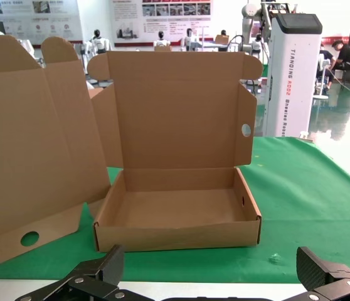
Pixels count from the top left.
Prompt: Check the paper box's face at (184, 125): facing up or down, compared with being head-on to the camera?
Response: down

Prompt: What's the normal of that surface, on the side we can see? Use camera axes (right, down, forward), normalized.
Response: [-0.02, 0.39, -0.92]

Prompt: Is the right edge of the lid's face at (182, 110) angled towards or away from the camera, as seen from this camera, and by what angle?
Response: 0 degrees

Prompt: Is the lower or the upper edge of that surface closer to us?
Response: upper

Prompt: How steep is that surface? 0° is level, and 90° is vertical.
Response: 88 degrees

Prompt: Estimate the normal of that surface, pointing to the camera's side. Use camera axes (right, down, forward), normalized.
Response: [-0.02, 0.40, -0.92]

